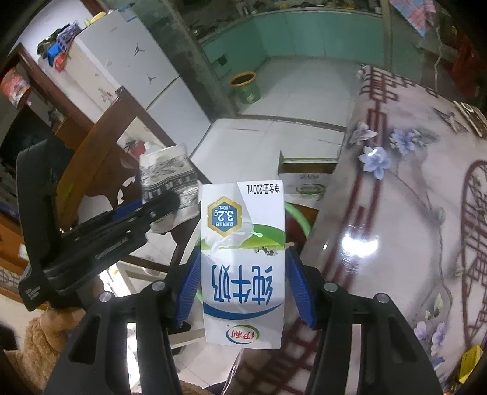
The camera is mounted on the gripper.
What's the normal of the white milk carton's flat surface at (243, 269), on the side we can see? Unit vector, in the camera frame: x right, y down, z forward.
[-0.20, -0.19, -0.96]

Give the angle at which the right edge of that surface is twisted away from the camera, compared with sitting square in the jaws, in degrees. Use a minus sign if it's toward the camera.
-12

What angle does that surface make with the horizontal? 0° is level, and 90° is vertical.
18 deg

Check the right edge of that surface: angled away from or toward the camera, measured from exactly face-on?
Toward the camera

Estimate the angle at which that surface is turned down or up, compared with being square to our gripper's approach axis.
Up by 24 deg

